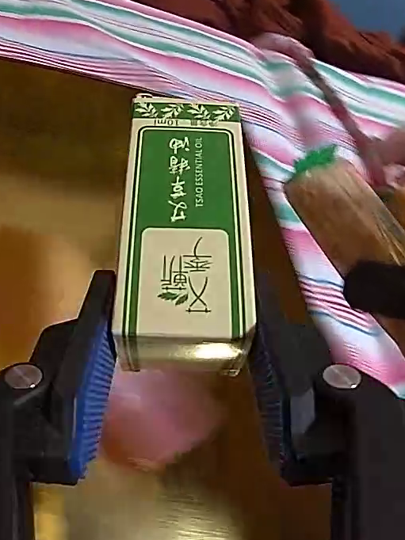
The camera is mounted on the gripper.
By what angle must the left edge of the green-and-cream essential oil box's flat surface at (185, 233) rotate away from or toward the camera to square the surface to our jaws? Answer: turn it 1 deg toward the camera
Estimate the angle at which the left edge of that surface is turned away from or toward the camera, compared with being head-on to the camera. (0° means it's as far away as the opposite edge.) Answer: 1 deg toward
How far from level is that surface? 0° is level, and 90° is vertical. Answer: 23 deg
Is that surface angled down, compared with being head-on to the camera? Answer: no
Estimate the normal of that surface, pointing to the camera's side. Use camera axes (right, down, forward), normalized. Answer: [0.04, -0.45, -0.89]
